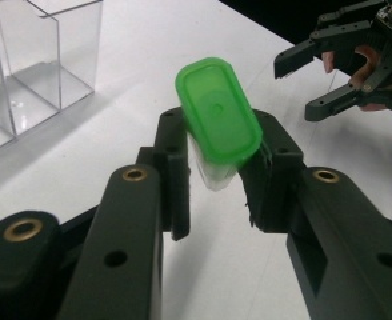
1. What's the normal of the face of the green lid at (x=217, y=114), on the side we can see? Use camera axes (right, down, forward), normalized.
[-0.01, -0.07, -1.00]
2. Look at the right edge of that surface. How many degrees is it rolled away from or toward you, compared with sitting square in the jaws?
1° toward me
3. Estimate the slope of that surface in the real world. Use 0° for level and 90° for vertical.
40°
